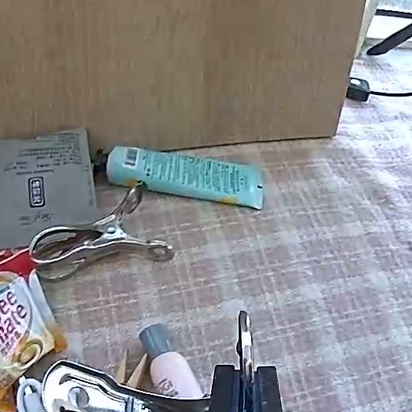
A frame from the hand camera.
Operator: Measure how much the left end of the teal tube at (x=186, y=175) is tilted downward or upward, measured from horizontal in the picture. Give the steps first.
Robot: Ends: left (x=105, y=163); right (x=266, y=189)
Result: 9° upward
